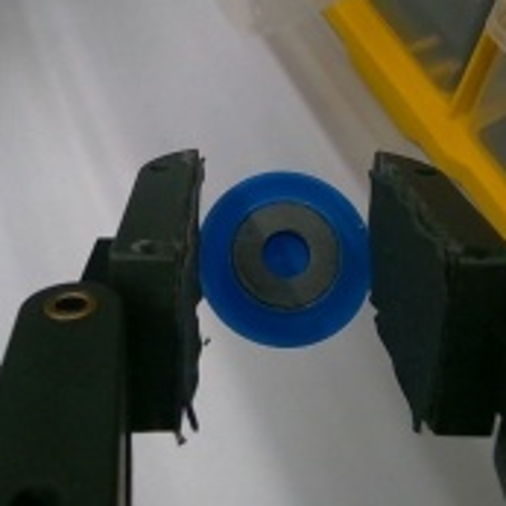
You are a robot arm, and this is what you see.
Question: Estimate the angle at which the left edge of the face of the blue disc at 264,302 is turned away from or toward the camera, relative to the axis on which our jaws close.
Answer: 5° away from the camera

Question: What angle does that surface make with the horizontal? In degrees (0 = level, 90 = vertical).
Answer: 20°

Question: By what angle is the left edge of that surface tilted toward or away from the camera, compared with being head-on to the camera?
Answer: 1° away from the camera

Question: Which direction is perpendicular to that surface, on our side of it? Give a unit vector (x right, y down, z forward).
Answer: x=-0.03, y=-0.04, z=-1.00

